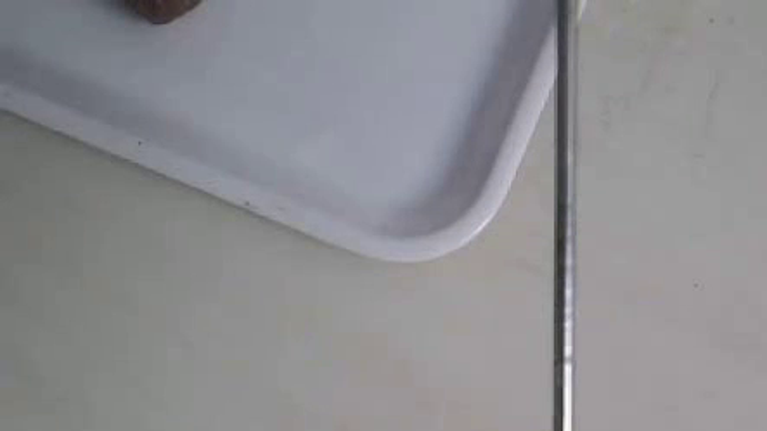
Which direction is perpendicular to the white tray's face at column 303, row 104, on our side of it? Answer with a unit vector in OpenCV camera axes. (-0.09, -0.27, -0.96)
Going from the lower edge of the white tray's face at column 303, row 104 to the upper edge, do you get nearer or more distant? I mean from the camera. more distant
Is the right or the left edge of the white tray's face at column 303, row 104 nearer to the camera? the right edge
